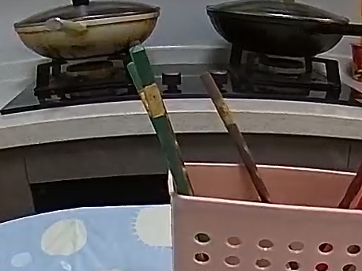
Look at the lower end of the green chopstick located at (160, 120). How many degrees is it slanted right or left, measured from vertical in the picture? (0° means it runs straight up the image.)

Right by 20°.

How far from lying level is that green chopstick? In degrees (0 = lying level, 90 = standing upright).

67°.

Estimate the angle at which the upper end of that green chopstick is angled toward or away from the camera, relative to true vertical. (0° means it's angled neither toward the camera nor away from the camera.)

Toward by 18°.

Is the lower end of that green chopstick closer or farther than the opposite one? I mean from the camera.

Farther.

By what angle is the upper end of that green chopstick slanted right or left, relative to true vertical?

Left by 15°.

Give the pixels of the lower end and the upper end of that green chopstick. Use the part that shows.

(186, 195) and (131, 47)

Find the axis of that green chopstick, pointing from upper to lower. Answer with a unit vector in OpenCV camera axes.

(0.25, 0.79, 0.56)

